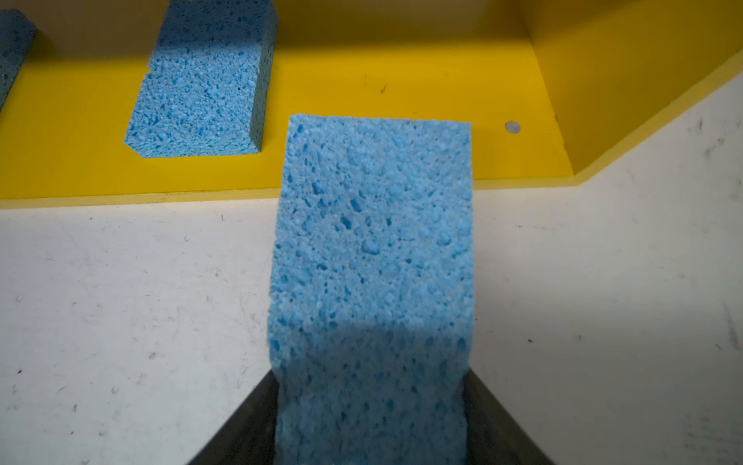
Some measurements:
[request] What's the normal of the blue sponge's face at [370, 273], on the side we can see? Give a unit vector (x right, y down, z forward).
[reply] (-0.01, -0.25, -0.97)
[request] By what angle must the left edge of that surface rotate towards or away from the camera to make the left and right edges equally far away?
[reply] turn it 1° towards the camera
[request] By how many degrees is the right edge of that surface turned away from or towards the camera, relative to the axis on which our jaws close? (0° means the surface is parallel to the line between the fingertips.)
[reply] 1° towards
